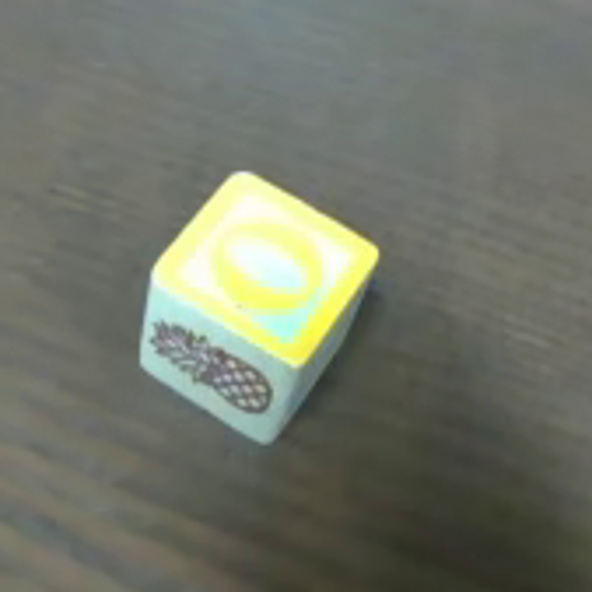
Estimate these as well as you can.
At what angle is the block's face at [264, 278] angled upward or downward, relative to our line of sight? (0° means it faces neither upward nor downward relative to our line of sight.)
32° upward

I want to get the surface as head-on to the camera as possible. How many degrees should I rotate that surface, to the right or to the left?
Turn it 11° to the left

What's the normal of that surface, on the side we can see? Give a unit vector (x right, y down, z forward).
x=0.18, y=-0.52, z=-0.84

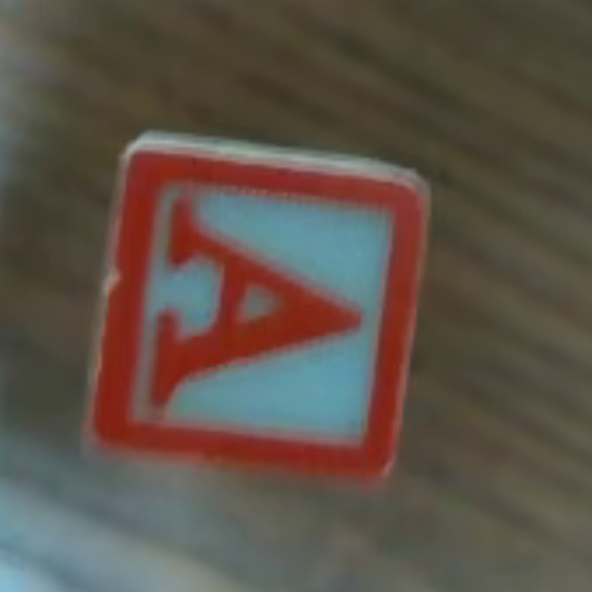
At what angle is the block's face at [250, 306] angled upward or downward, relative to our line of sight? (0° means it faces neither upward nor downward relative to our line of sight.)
13° downward

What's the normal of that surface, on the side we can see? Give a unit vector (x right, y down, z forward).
x=0.12, y=0.22, z=-0.97

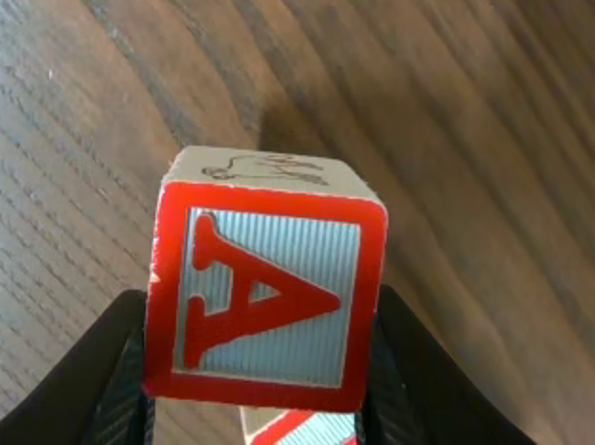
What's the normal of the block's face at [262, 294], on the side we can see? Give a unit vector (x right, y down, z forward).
x=0.03, y=0.24, z=-0.97

